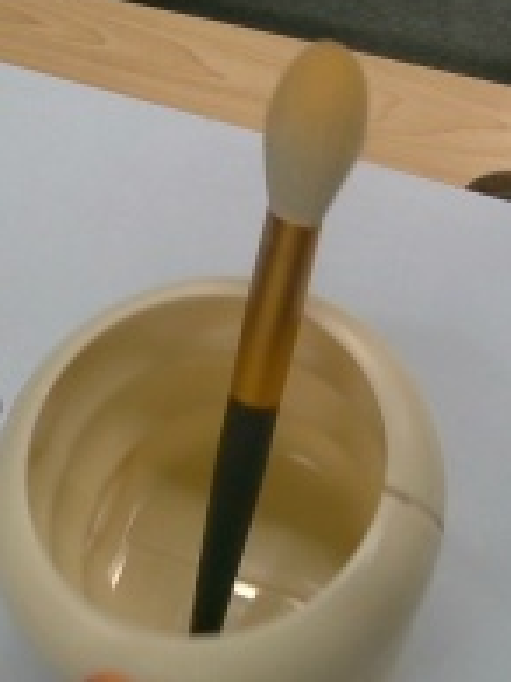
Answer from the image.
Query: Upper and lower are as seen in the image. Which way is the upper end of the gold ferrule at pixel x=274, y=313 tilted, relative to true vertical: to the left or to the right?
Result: Right.
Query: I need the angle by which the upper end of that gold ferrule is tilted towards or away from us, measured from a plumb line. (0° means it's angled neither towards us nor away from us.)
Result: Away by 26°.
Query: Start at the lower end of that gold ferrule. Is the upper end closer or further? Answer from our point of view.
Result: Closer.
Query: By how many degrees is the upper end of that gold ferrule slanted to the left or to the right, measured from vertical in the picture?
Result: Right by 13°.
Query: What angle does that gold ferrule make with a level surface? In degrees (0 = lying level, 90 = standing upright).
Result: 60°.
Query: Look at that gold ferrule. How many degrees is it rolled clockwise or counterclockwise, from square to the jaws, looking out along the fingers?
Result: CW by 9°.
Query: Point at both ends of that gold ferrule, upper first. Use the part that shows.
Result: x=294, y=220 and x=253, y=407
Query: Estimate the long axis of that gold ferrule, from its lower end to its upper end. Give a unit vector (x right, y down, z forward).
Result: x=0.18, y=-0.84, z=-0.51
